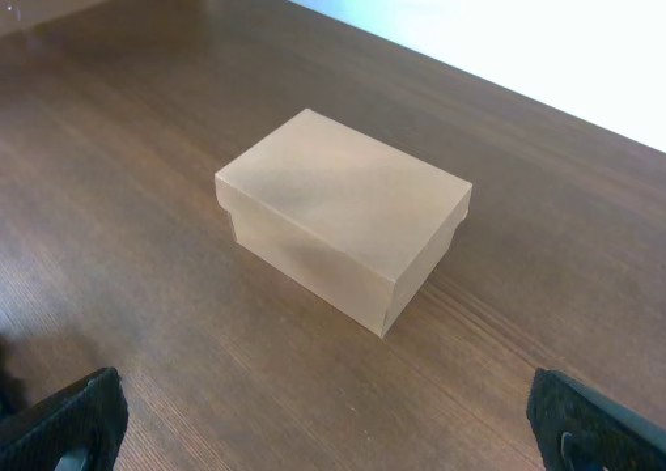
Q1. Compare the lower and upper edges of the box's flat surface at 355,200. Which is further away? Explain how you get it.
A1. Normal (right, down, forward): x=0.00, y=-0.63, z=-0.78
Result: Upper.

